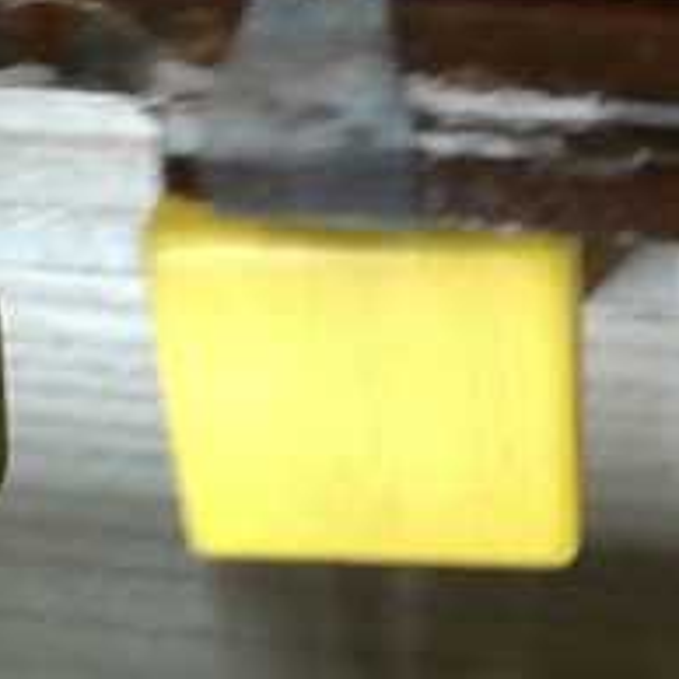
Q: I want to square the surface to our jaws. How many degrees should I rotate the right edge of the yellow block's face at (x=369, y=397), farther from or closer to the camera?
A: Turn it 4° farther from the camera
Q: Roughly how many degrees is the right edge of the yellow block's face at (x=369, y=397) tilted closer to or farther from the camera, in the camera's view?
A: 12° closer
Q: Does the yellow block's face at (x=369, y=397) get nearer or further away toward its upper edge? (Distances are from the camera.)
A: Nearer
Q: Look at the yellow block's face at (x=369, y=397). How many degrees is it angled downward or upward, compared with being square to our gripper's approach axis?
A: 16° down
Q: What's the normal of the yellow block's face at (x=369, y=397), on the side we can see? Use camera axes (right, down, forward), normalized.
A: x=-0.16, y=0.68, z=-0.71
